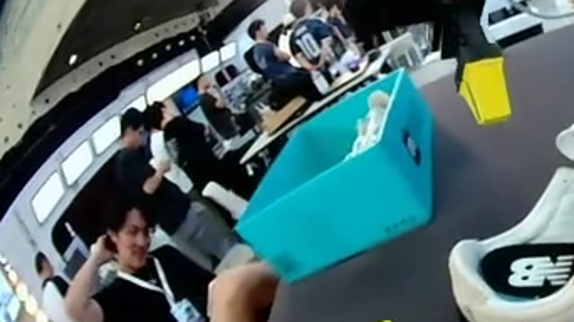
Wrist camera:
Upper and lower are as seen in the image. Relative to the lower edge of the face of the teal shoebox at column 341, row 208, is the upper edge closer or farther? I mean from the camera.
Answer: closer
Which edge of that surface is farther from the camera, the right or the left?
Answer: left
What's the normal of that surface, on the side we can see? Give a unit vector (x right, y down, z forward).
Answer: (-0.32, 0.51, -0.79)
